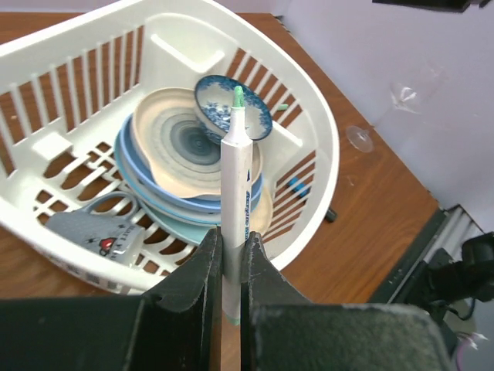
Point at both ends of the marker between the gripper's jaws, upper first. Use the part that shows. (240,86) and (230,324)
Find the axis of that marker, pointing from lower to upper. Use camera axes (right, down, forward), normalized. (0.05, -0.94, -0.33)
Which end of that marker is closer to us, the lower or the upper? upper
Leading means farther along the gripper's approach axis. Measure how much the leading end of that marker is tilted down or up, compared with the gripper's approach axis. up by 61°
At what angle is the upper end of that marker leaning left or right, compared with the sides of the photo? right by 2°
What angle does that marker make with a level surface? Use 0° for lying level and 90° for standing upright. 48°
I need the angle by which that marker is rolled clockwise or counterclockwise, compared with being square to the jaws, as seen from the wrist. clockwise by 3°
